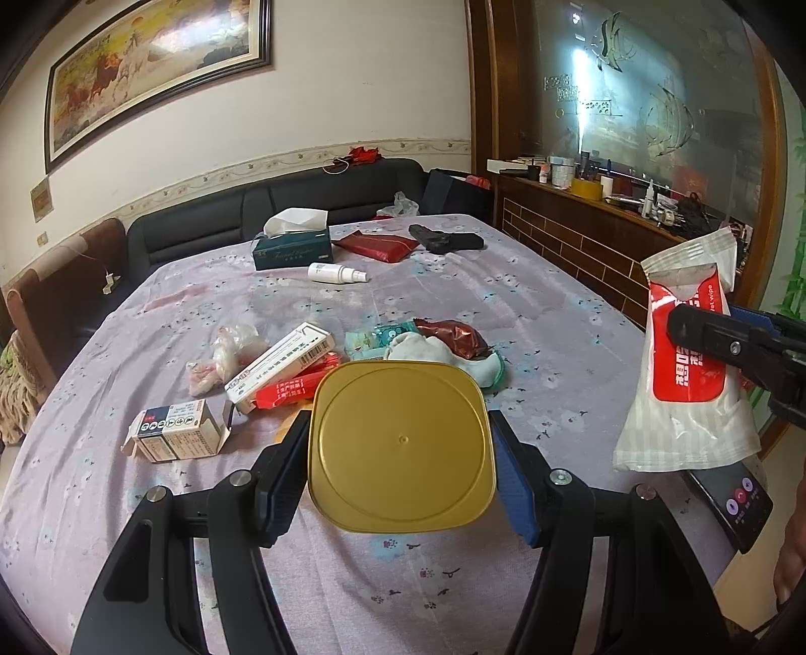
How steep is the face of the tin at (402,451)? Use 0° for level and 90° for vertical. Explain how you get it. Normal (right, down, forward): (0.10, -0.61, -0.78)
Up: (-0.03, -0.83, -0.56)
Result: 19 deg
